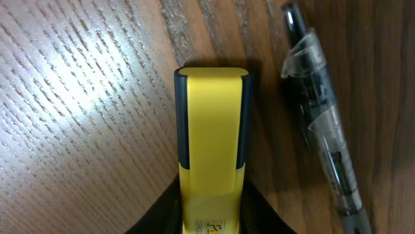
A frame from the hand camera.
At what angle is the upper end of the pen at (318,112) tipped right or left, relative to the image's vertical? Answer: left by 18°
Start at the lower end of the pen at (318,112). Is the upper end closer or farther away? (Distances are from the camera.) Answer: closer
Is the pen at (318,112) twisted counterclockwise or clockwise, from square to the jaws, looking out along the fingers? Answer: counterclockwise
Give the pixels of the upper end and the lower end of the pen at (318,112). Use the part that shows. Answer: (282,5) and (358,233)
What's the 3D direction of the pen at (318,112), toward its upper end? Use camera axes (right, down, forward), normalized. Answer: x=-0.46, y=-0.81, z=-0.35
